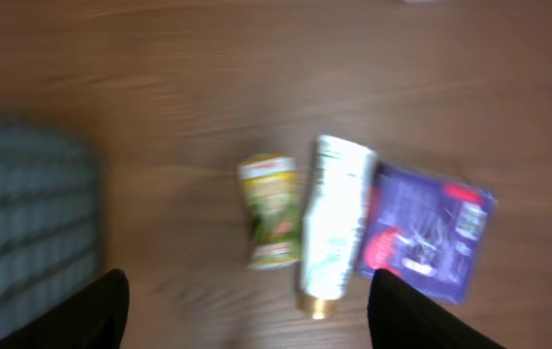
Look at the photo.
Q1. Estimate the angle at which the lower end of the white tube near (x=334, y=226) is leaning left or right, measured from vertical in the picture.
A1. 10° left

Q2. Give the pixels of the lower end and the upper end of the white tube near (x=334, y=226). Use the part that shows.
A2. (x=317, y=319) and (x=349, y=137)

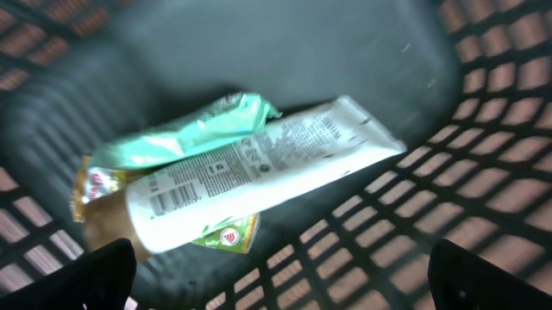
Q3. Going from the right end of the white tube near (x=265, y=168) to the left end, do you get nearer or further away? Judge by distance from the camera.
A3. Nearer

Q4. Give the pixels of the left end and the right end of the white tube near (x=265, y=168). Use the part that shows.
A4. (x=132, y=223) and (x=391, y=115)

